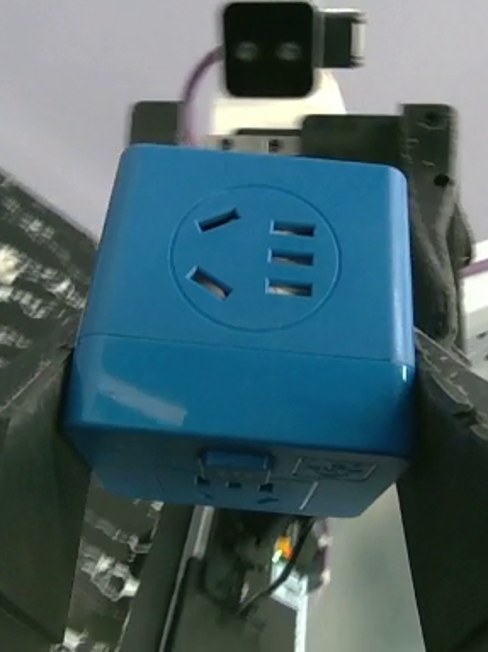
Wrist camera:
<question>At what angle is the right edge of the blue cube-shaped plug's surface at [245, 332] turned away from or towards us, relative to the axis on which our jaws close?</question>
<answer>1° away from us</answer>
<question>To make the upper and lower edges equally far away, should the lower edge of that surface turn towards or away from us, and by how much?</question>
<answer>turn it 20° away from us</answer>
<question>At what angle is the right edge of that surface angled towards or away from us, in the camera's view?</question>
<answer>1° away from us</answer>
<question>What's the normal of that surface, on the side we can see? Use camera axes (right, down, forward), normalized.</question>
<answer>x=0.02, y=-0.35, z=-0.94</answer>
